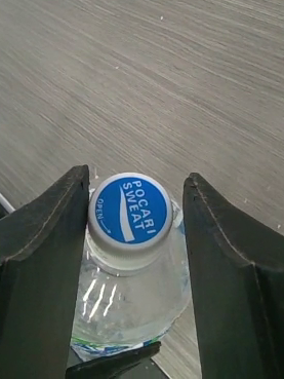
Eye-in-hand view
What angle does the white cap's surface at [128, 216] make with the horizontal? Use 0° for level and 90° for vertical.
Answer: 45 degrees
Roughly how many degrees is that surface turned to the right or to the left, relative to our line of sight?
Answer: 3 degrees right
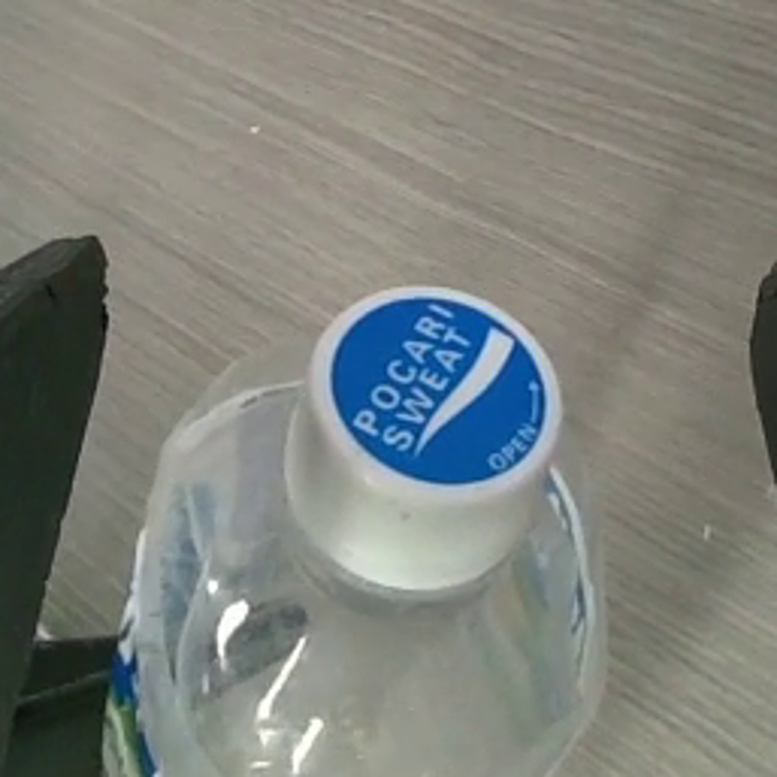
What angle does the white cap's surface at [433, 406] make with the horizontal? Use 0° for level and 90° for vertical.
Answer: 56 degrees
